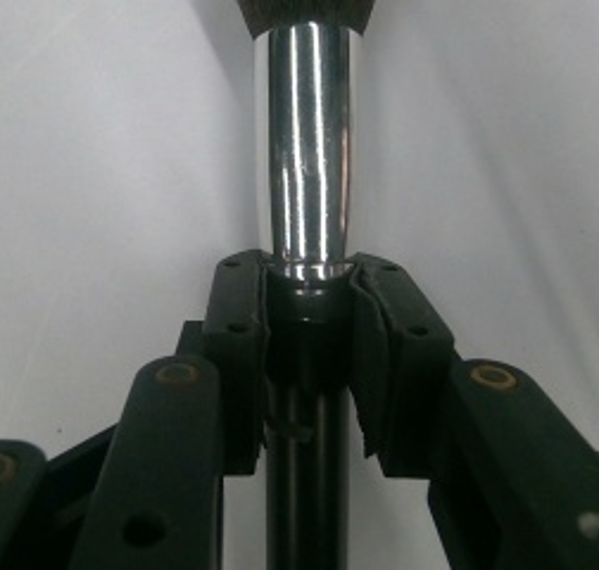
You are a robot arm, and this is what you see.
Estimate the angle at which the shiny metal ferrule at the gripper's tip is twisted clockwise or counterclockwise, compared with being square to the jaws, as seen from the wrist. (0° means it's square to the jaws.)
counterclockwise by 3°
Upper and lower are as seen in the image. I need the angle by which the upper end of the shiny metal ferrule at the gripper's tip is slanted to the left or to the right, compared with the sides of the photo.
to the left by 2°
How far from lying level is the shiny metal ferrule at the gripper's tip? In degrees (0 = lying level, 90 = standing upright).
2°
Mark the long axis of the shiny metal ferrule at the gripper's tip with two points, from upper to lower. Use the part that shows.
(x=299, y=23) and (x=310, y=279)
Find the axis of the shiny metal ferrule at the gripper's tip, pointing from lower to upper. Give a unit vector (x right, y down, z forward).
(-0.04, -0.99, -0.14)
